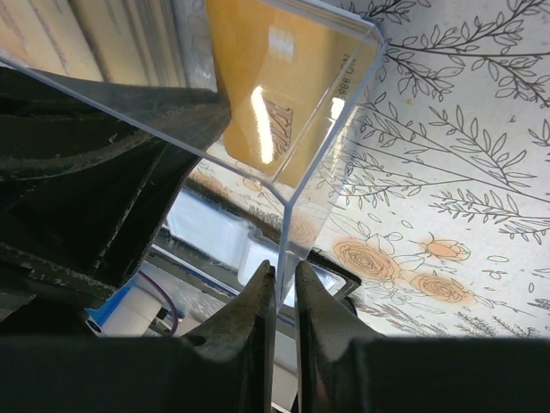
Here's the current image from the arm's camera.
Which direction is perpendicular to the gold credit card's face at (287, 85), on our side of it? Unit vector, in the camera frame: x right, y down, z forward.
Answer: [-0.48, 0.71, -0.51]
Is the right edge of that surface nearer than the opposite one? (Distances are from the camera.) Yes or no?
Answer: yes
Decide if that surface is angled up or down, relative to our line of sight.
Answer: down
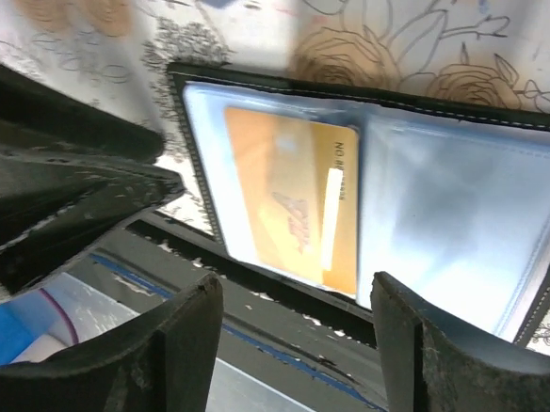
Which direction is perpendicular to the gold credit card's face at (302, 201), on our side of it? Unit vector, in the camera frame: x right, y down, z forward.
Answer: [-0.49, 0.58, -0.65]
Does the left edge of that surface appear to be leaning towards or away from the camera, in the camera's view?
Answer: away from the camera
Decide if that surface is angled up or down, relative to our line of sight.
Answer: down
